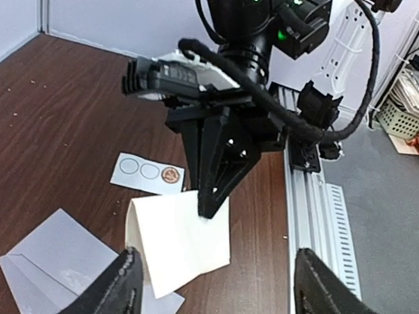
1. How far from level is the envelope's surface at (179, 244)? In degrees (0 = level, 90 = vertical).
46 deg
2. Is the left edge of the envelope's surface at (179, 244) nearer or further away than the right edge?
Nearer
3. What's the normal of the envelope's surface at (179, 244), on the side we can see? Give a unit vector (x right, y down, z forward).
x=0.80, y=-0.15, z=-0.58
